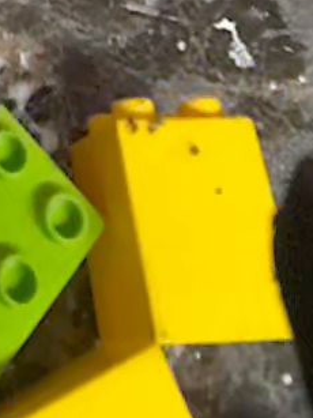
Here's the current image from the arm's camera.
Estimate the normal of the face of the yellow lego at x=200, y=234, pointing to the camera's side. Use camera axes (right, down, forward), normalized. x=0.40, y=-0.14, z=-0.91
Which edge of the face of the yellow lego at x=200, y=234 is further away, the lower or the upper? the upper edge
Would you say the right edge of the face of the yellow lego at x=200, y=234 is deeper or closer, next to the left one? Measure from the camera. deeper
